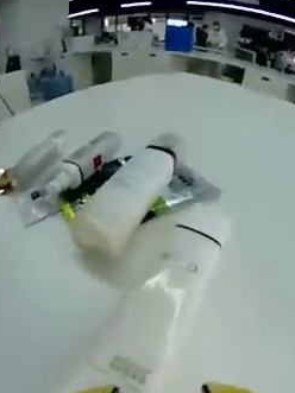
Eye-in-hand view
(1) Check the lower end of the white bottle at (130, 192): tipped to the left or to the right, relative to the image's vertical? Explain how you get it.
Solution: Ends: lower (86, 249); upper (178, 137)
Result: Left
